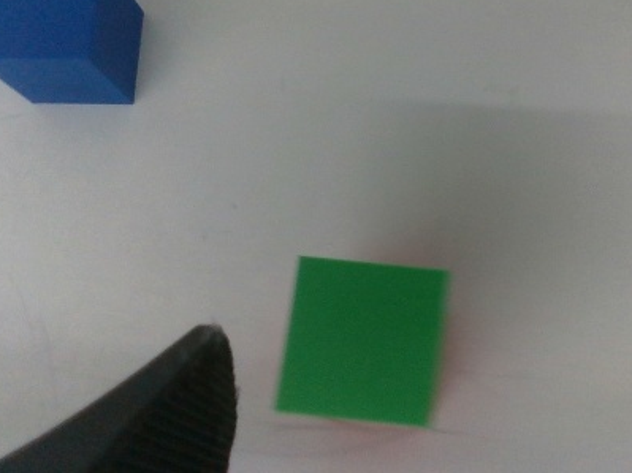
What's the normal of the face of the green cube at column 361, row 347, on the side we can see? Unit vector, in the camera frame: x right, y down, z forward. [-0.03, -0.25, -0.97]
